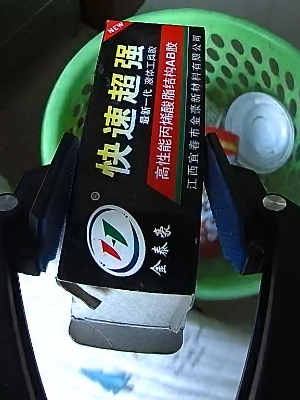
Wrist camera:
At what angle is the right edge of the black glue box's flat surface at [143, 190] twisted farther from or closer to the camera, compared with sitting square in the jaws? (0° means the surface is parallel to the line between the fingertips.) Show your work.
Normal (right, down, forward): x=0.03, y=-0.20, z=-0.98
Line between the fingertips: x=1.00, y=-0.01, z=0.04
Result: 0 degrees

